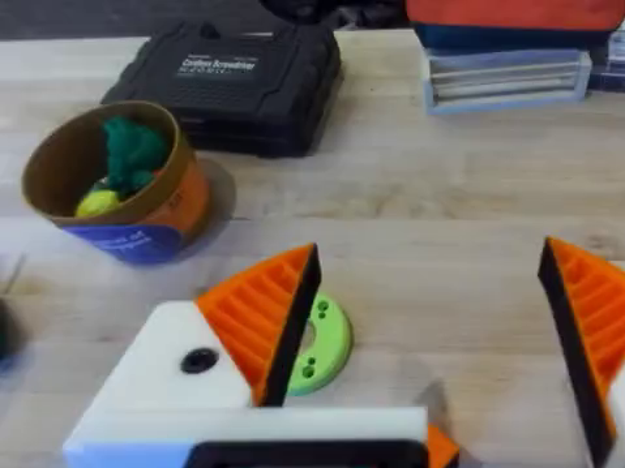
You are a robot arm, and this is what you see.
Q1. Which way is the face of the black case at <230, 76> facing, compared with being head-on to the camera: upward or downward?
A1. Upward

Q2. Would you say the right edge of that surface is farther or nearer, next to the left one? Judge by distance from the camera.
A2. Nearer

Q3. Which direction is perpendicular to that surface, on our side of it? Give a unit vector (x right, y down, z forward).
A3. [-0.24, -0.53, -0.81]

